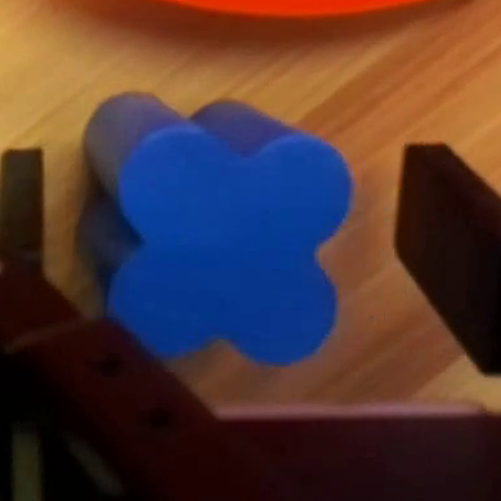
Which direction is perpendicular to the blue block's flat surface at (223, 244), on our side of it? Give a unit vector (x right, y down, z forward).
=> [0.28, 0.30, -0.91]
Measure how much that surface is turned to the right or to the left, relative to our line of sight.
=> to the right by 15°
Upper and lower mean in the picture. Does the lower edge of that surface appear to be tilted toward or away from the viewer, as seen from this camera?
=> away from the viewer
